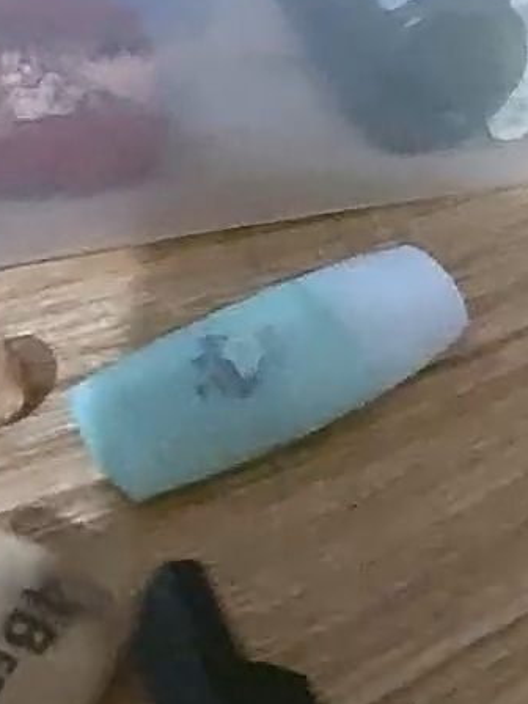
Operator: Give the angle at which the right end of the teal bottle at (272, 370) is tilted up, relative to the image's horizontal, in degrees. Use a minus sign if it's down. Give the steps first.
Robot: Ends: right (455, 279); left (86, 457)
Result: 26
